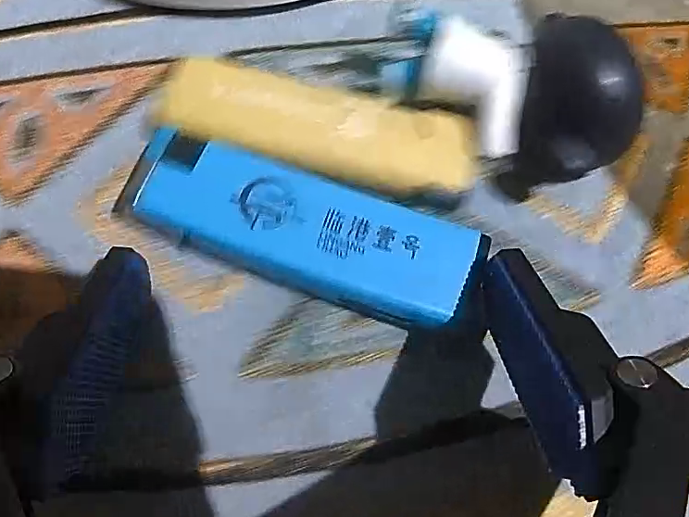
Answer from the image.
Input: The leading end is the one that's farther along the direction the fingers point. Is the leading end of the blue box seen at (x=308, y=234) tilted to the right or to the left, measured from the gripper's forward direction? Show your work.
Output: Ends: left (x=131, y=168); right (x=487, y=291)
Axis, right to left (right, down, forward): x=-0.94, y=-0.33, z=0.04
Fingers: x=-0.06, y=-0.51, z=0.86
Result: To the left.
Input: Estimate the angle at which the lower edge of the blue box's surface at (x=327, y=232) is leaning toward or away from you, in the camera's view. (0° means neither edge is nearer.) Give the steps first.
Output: Normal (right, down, forward): x=0.05, y=-0.27, z=-0.96
Result: Toward me by 18 degrees.
